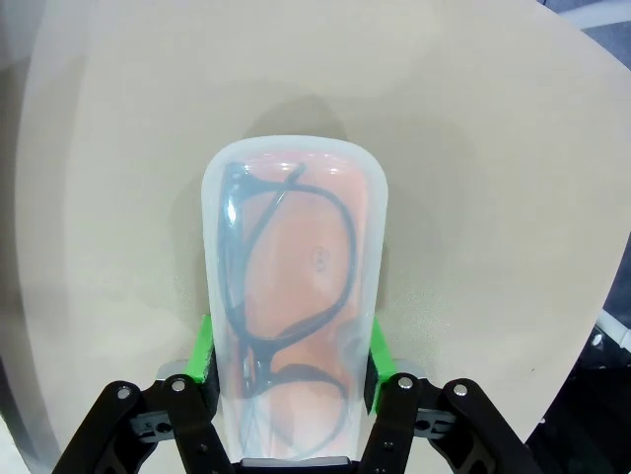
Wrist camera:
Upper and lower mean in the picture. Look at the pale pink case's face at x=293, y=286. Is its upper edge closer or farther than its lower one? closer
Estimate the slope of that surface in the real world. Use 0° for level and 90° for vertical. 4°
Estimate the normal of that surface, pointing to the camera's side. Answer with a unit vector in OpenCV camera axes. x=0.04, y=0.23, z=-0.97
